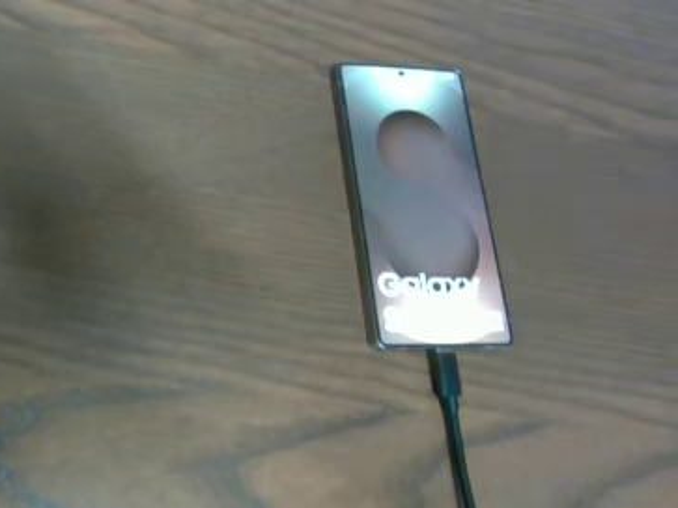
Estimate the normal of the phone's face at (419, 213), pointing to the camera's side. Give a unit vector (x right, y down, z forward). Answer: x=0.50, y=-0.34, z=-0.80
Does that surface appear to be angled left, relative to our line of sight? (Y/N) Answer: N
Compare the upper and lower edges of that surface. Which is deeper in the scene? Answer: the upper edge
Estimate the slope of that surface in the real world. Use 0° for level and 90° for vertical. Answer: 2 deg
